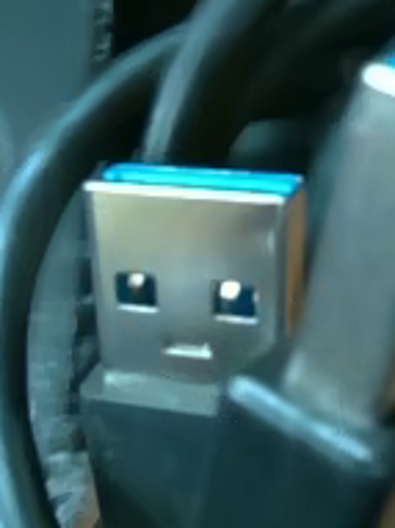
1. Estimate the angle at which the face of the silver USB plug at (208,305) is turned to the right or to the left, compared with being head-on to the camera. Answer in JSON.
{"direction": "left", "degrees": 14}
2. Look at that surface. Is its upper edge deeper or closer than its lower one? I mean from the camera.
Closer.
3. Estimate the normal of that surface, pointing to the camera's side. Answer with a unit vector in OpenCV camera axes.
(-0.24, 0.34, -0.91)
